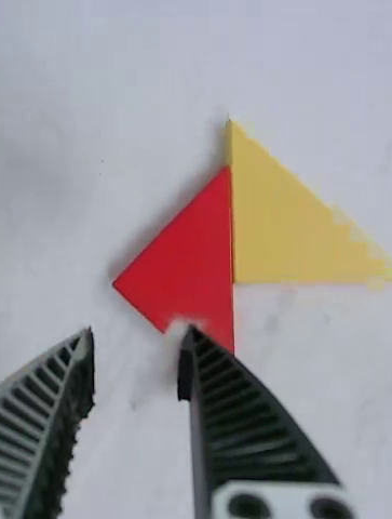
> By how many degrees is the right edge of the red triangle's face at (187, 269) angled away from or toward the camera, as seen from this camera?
6° away
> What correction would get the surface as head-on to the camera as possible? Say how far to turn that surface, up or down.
turn it 6° up
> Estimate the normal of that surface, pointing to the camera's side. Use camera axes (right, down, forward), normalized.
[0.13, 0.08, -0.99]
